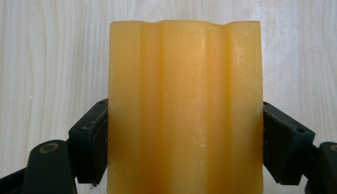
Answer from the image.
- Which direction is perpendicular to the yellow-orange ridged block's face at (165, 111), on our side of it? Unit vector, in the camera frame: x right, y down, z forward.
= [-0.09, -0.03, -1.00]
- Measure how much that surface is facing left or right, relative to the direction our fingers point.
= 7 deg left
